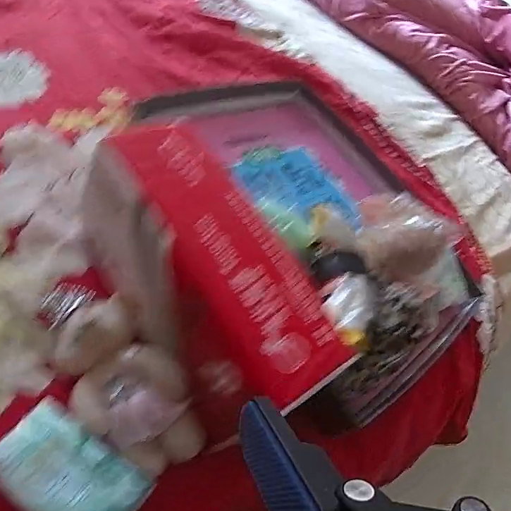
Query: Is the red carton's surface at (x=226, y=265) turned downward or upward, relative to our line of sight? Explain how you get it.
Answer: Normal (right, down, forward): [0.44, -0.55, -0.71]
Result: Upward
